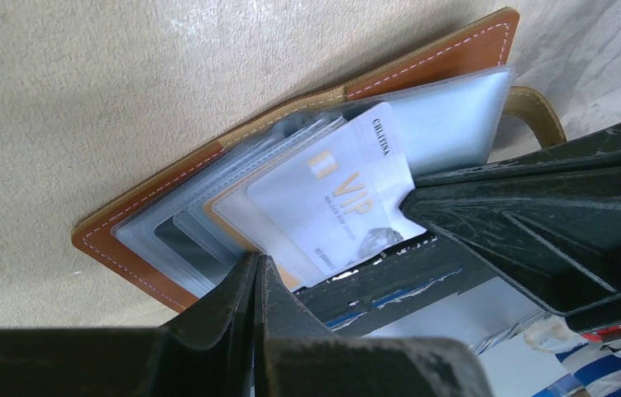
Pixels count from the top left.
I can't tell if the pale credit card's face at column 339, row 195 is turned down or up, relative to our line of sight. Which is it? down
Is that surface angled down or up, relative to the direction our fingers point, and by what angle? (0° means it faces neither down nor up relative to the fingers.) up by 3 degrees
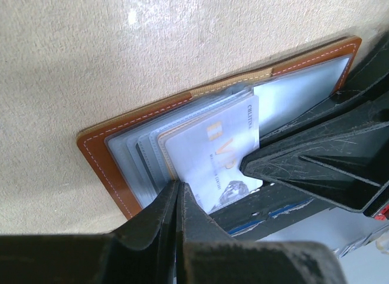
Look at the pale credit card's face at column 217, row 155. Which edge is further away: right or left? right
